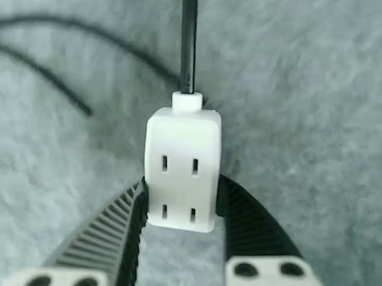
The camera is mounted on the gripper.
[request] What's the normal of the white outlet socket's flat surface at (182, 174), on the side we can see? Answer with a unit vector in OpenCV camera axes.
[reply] [-0.17, 0.30, -0.94]
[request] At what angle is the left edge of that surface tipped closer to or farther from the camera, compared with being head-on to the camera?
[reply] farther by 12 deg
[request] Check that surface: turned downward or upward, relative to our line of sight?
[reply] down
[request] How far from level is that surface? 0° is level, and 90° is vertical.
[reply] 4 deg
